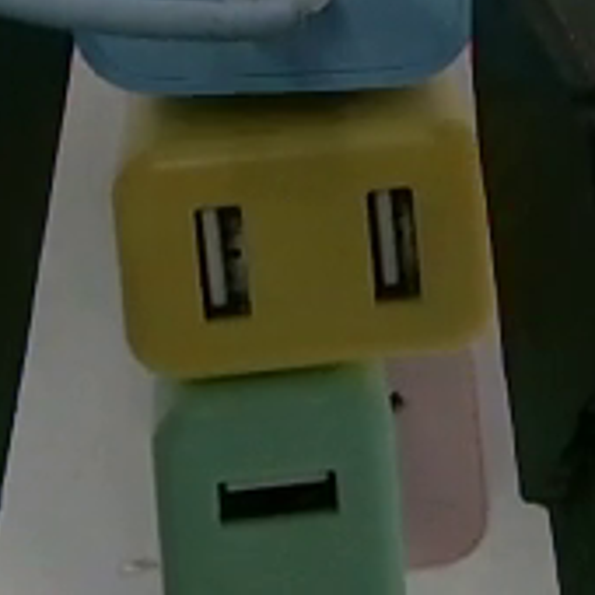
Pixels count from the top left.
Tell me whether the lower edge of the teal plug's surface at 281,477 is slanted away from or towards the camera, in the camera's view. away from the camera
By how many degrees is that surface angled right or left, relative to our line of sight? 2° right
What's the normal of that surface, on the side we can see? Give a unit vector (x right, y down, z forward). [0.04, 0.37, -0.93]
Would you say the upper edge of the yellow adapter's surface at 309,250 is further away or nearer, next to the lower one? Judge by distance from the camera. nearer
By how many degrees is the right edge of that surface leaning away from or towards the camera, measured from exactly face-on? 2° away from the camera
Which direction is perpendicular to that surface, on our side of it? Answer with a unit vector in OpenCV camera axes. [0.03, 0.38, -0.93]
